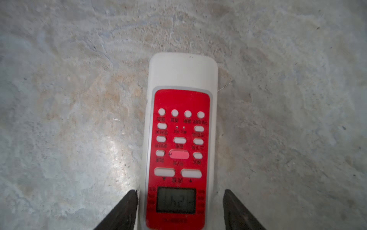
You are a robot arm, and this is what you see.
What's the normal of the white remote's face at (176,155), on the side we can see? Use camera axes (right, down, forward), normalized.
[0.10, -0.15, -0.98]
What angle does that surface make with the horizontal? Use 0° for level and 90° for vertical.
1°
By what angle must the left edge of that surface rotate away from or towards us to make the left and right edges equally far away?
Turn it 3° away from us
